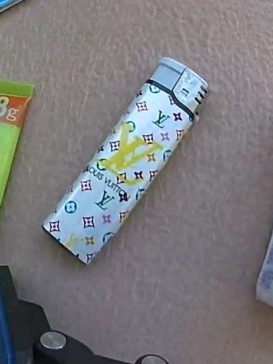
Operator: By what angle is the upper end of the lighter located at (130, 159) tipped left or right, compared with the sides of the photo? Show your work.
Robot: Ends: upper (189, 67); lower (62, 247)
Result: right by 35°
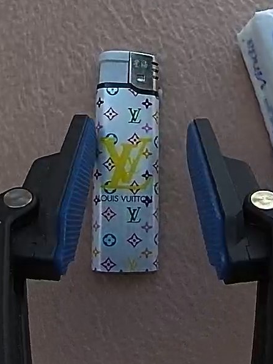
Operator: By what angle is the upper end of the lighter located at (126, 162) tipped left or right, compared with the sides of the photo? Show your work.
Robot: Ends: upper (125, 50); lower (127, 272)
Result: left by 1°
